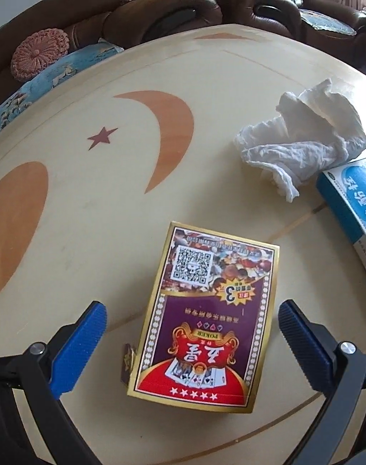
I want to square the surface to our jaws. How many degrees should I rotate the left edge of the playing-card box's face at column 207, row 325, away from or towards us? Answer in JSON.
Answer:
{"turn": "away", "degrees": 3}
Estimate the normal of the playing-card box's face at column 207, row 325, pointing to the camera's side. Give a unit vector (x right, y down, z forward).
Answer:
[0.03, -0.39, -0.92]
